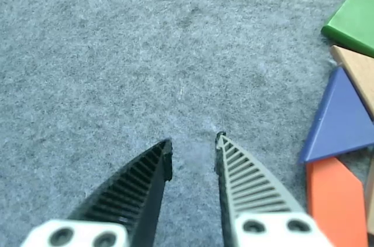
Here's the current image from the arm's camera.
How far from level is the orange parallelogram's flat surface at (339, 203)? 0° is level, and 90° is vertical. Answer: 7 degrees.
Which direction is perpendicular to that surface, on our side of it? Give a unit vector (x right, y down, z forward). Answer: [-0.11, -0.34, -0.93]
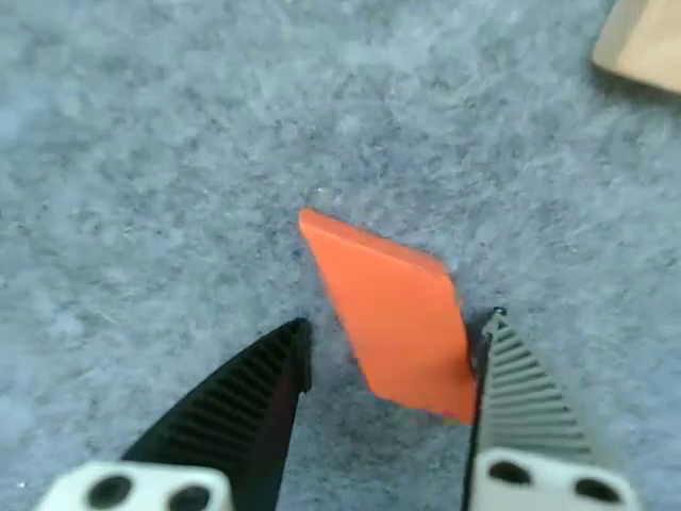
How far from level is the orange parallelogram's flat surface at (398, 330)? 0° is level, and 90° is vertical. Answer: 6 degrees.
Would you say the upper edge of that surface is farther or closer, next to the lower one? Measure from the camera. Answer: Closer.
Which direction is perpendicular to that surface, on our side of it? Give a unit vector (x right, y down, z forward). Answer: [-0.01, 0.50, -0.87]
